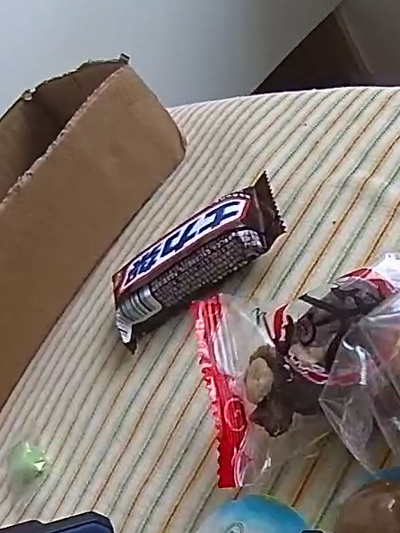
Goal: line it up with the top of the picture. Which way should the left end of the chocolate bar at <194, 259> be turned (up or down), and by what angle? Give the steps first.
Ends: left <109, 323>; right <282, 198>
Result: turn it 36 deg up
